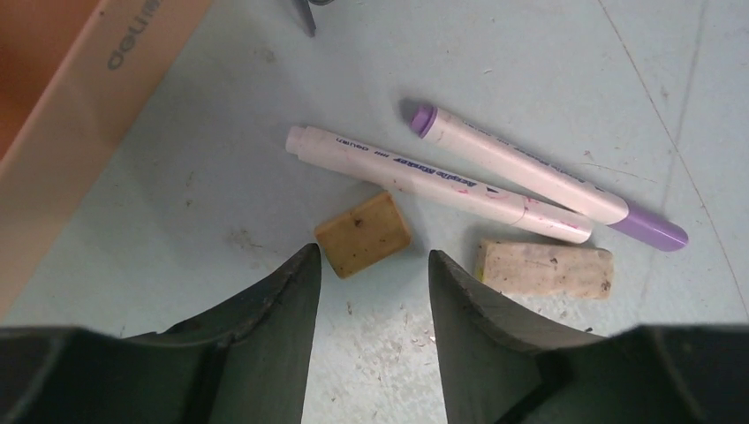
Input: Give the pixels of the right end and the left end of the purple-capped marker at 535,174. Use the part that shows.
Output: 684,247 and 414,115
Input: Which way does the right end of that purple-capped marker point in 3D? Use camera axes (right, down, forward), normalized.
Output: x=0.91, y=0.40, z=0.13
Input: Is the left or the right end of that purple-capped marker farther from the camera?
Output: Right.
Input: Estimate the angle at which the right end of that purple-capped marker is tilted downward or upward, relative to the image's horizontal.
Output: Down by 26 degrees.
